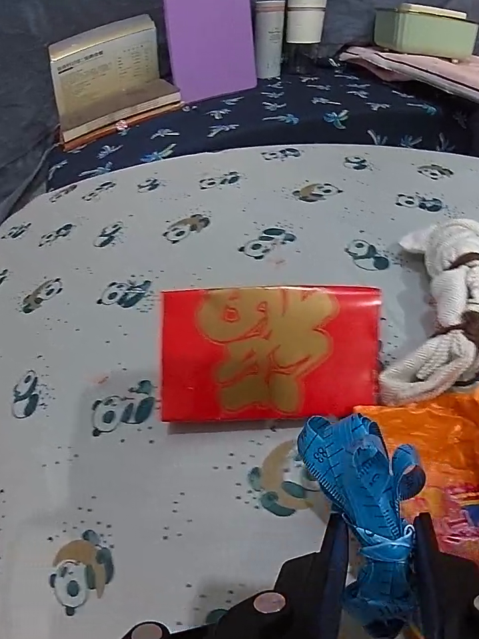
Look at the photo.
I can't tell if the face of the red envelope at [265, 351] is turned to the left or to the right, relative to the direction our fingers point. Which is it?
to the right
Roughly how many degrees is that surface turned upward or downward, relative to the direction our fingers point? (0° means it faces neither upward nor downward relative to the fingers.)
3 degrees upward
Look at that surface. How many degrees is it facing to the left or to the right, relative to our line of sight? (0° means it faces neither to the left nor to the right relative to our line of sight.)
5 degrees to the left
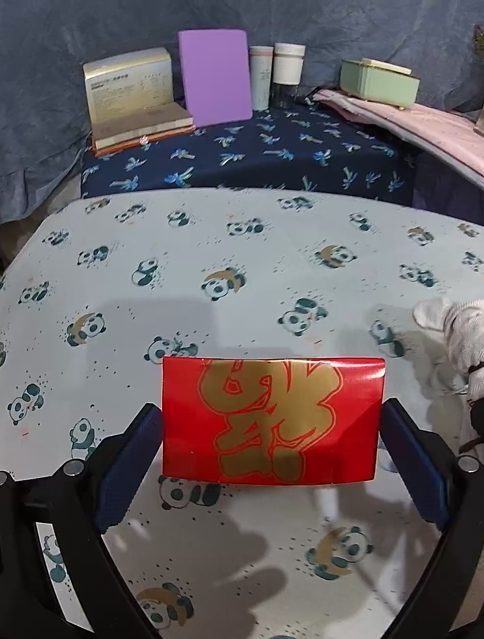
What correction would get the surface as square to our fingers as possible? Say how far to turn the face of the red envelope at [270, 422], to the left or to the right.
turn it 4 degrees to the right
